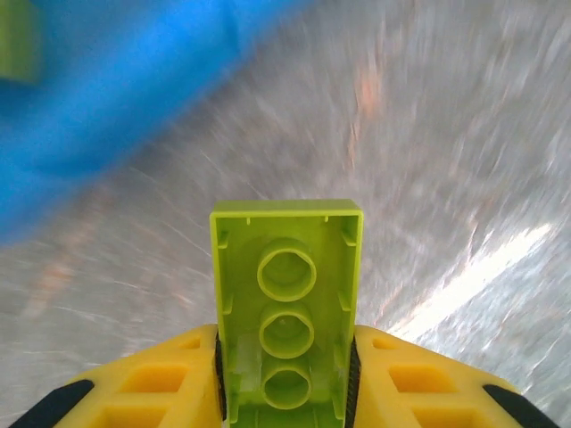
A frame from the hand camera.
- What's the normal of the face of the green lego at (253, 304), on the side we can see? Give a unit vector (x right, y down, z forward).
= (0.04, 0.23, -0.97)
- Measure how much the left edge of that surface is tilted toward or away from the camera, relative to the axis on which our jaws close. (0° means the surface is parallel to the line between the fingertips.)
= 3 degrees toward
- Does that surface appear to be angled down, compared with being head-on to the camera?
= yes
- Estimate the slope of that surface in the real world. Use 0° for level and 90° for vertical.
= 6 degrees
